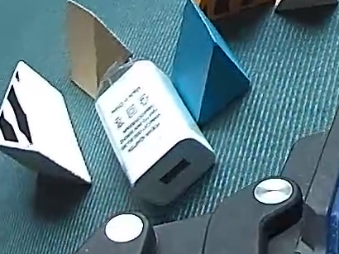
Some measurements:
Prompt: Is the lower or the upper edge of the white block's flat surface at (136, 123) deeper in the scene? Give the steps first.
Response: Normal (right, down, forward): [-0.58, -0.41, -0.71]
Result: The upper edge.

